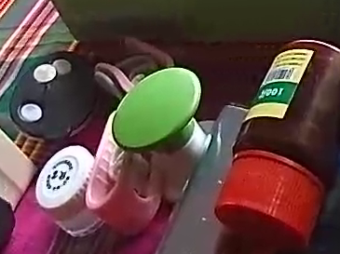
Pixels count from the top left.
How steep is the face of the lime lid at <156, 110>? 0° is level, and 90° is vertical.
1°
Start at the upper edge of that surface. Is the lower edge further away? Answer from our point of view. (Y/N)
N
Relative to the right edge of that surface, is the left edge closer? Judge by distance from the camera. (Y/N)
N
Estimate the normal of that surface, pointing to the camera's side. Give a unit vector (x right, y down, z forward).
[-0.48, -0.63, -0.61]
